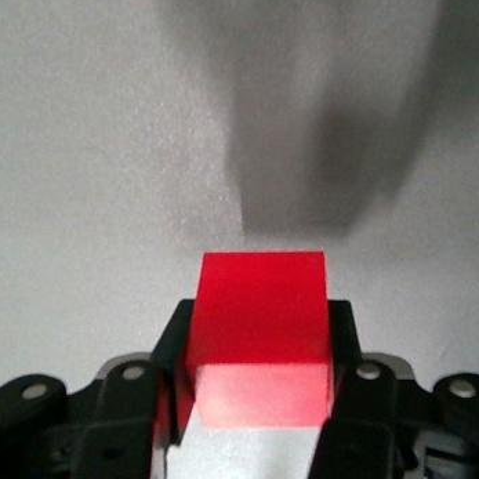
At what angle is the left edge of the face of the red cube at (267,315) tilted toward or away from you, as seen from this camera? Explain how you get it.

Normal (right, down, forward): [-0.07, -0.64, -0.76]
Result: Away by 2 deg.

